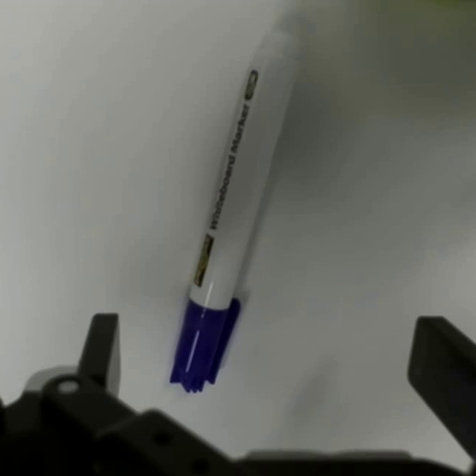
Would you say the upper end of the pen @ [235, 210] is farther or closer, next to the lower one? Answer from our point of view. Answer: Closer.
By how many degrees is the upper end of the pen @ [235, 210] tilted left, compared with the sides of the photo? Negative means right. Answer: -14
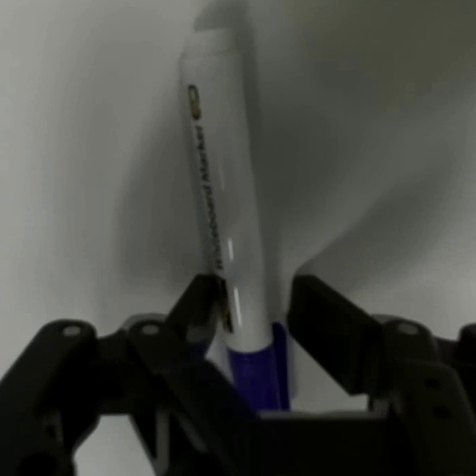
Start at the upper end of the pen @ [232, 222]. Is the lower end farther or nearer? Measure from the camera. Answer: Farther.
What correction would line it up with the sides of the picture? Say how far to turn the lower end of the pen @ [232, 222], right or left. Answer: Turn it left by 9 deg.
